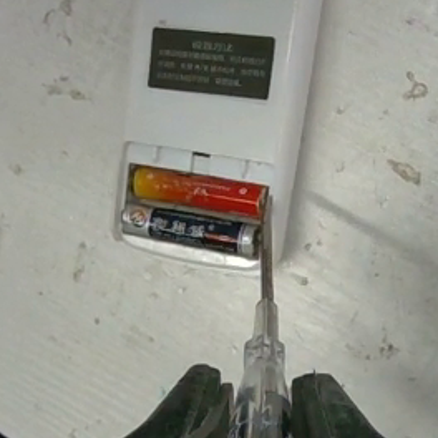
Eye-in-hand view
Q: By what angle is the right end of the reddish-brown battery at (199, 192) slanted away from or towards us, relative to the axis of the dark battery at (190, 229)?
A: 3° towards
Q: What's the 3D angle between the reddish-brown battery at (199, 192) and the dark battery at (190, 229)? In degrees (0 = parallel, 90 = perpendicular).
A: 3°
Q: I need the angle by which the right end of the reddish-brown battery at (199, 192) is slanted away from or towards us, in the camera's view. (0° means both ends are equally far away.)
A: 19° towards
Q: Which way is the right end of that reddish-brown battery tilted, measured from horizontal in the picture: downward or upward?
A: down
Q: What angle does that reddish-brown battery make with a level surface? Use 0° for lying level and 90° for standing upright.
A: 2°
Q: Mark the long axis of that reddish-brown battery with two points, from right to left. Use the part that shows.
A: (264, 203) and (132, 180)
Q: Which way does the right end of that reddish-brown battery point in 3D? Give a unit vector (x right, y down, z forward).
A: x=0.94, y=0.16, z=-0.29
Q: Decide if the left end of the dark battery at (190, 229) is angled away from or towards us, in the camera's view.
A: away
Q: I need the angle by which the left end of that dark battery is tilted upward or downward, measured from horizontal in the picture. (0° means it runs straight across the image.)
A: 10° up
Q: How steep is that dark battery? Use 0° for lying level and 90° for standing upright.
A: 5°
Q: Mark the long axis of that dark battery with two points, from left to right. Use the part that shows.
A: (121, 217) and (257, 241)
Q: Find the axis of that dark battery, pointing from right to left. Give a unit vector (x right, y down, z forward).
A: x=-0.96, y=-0.17, z=0.24
